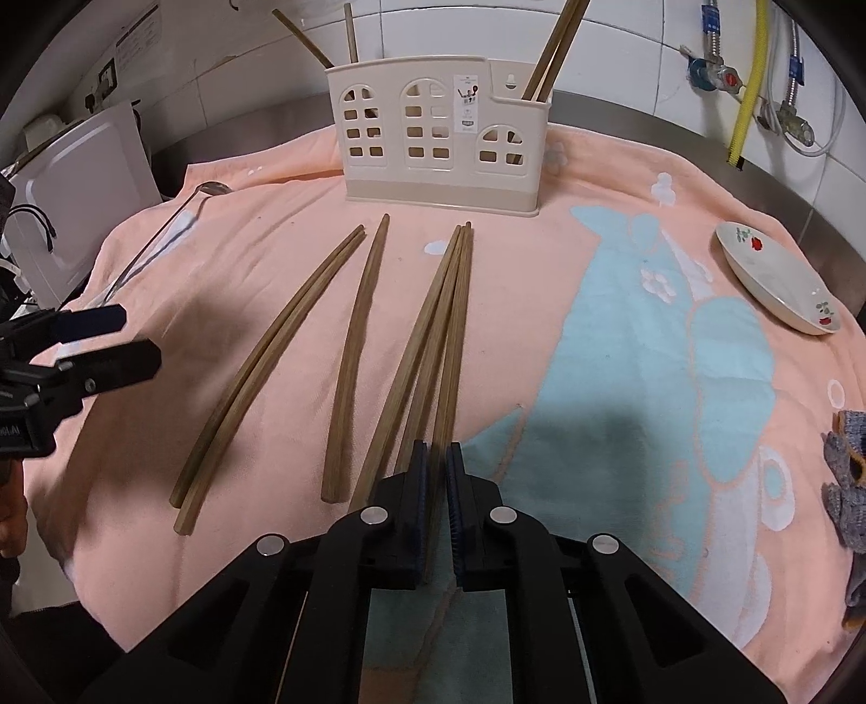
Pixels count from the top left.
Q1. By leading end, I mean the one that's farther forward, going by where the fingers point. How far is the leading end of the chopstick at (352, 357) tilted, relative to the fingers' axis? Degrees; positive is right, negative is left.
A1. -1

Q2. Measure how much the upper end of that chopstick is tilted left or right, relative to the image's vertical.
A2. 11 deg right

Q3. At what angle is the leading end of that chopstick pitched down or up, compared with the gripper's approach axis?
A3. 37 deg up

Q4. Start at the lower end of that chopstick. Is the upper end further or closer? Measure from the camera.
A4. further

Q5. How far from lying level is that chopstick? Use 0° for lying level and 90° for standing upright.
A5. 0 deg

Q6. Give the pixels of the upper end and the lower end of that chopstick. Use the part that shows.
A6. (385, 213) and (330, 503)

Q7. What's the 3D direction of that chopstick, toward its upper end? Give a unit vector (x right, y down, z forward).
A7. x=-0.01, y=-0.75, z=0.66

